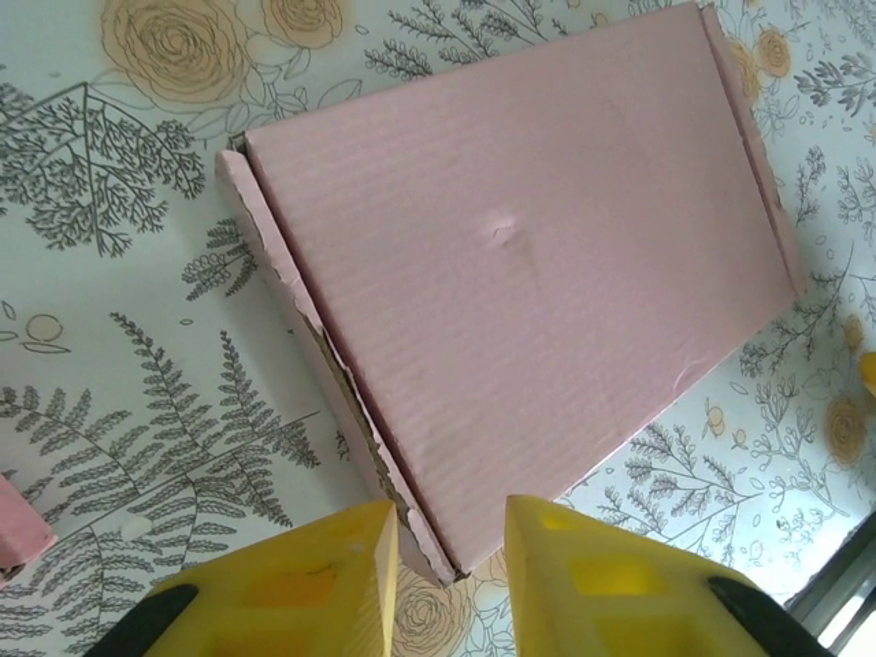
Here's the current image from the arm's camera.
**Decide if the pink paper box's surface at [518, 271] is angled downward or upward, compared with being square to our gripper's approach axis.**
up

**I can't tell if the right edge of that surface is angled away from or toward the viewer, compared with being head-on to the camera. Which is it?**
away

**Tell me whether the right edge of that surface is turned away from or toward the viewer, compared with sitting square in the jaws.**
away

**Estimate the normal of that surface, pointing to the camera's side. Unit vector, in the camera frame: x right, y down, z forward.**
(0.44, -0.07, -0.90)

